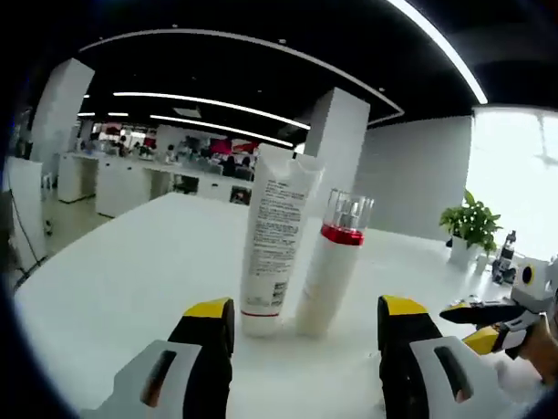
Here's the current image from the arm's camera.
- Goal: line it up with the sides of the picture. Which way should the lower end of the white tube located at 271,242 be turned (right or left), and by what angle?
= turn it right by 11°
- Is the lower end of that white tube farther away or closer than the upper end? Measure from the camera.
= farther away
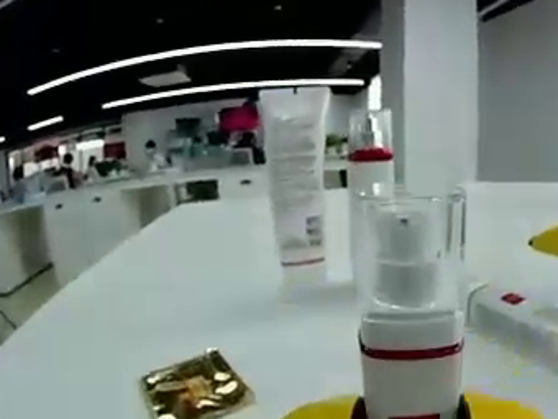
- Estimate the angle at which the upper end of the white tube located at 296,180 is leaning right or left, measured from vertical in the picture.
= left by 4°
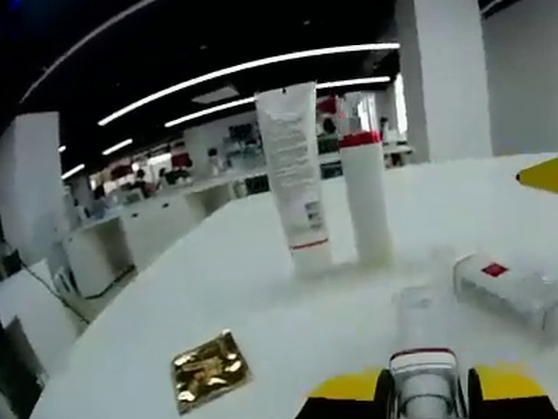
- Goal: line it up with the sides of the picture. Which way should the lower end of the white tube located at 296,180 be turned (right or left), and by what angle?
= turn it left by 10°
